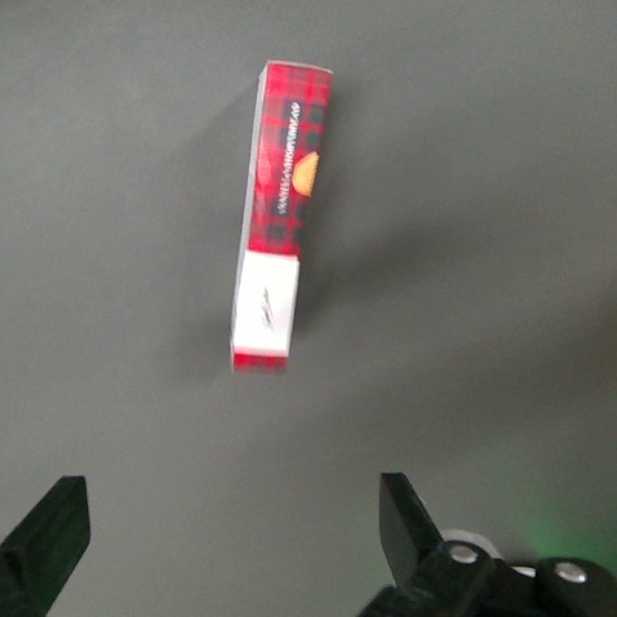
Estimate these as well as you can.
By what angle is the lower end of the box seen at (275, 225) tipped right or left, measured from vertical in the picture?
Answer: 7 degrees left
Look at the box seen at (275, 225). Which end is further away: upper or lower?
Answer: the lower end
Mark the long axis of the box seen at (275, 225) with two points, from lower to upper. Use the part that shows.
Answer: (258, 372) and (294, 63)
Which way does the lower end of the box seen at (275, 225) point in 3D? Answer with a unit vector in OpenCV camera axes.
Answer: [-0.14, 0.94, 0.31]
